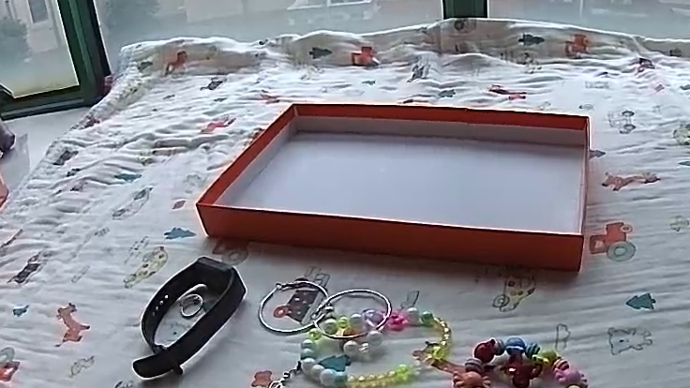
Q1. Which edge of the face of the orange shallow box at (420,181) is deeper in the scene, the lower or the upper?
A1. upper

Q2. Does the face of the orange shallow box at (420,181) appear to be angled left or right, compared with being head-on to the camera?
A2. left

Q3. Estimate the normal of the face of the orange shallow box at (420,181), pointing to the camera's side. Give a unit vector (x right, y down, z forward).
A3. [-0.16, -0.83, -0.53]

